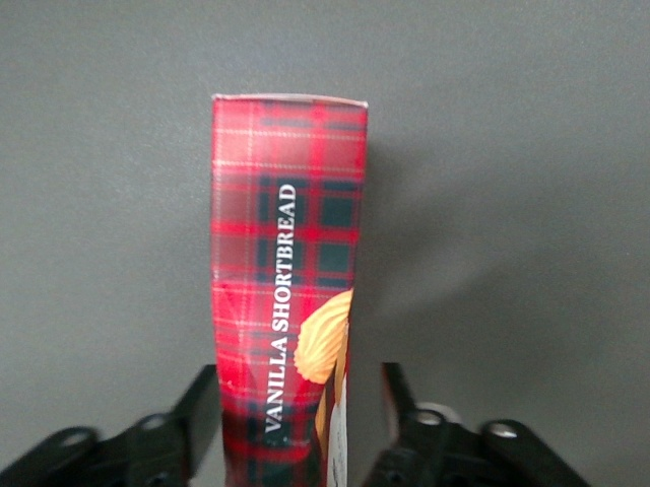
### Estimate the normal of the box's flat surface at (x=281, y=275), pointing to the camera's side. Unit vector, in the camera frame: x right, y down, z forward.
x=-0.01, y=0.09, z=-1.00

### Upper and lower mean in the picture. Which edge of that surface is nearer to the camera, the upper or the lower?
the upper edge

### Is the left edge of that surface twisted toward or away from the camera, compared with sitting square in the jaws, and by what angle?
0°

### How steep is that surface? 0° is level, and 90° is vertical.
4°

